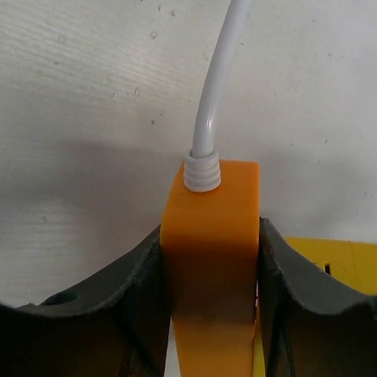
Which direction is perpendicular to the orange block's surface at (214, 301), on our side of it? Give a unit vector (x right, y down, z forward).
x=-0.13, y=0.54, z=-0.83
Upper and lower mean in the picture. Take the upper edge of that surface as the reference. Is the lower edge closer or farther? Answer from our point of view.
farther
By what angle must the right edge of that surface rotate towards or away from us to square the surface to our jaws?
turn it away from us by 1 deg
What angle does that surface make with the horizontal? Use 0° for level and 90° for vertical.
42 deg
